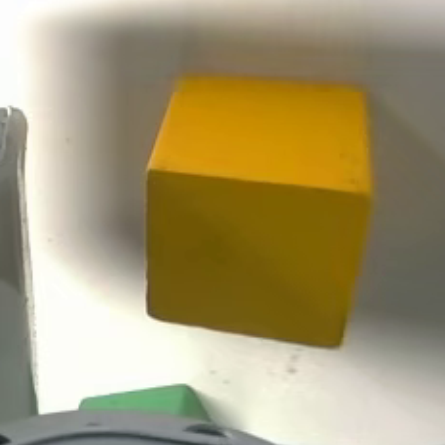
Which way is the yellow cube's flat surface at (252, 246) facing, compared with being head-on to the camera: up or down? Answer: Down
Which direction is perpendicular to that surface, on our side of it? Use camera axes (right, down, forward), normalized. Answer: [-0.14, 0.55, -0.82]
